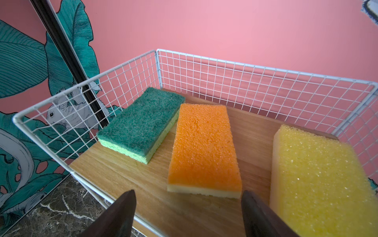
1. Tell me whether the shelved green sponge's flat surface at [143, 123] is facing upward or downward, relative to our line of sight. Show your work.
Normal (right, down, forward): (0.02, -0.75, -0.67)
Result: up
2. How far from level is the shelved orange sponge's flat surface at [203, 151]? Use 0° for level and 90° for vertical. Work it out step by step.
Normal (right, down, forward): (0.00, -0.75, -0.66)
Up: (-0.01, -0.75, -0.66)
Result: 1 degree
